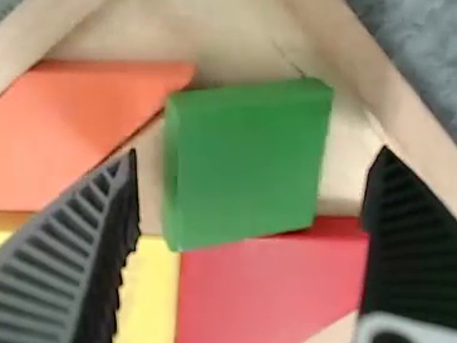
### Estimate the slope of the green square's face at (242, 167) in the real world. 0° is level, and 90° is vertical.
15 degrees

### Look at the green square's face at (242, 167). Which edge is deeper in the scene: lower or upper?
lower

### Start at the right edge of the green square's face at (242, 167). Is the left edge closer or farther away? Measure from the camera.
closer

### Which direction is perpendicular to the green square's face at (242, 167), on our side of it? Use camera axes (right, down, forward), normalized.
(0.33, 0.50, -0.80)

